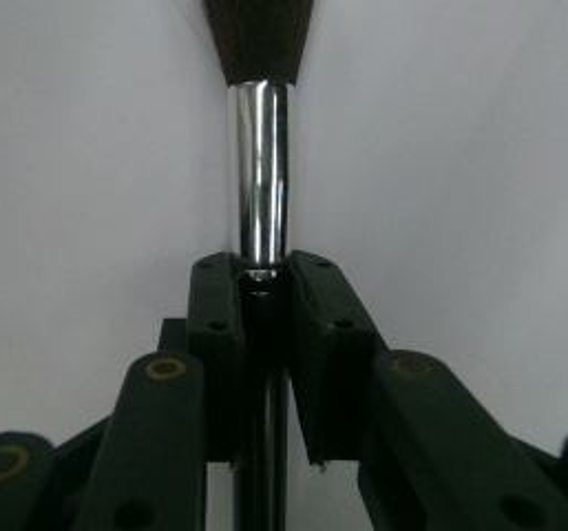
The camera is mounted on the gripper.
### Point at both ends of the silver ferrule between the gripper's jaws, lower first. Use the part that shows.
(261, 268) and (258, 82)

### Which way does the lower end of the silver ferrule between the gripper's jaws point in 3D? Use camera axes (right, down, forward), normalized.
[0.01, 0.98, 0.19]

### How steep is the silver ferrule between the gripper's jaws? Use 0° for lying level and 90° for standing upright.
5°

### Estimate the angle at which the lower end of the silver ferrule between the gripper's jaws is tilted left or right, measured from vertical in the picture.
right by 1°

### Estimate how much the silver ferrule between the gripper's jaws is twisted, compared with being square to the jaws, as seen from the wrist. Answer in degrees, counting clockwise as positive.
-2

